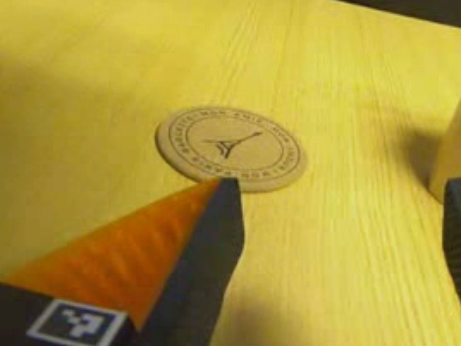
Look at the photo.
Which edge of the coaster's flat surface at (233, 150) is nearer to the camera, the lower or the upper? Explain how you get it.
Normal (right, down, forward): [0.18, -0.73, -0.66]
Result: the lower edge

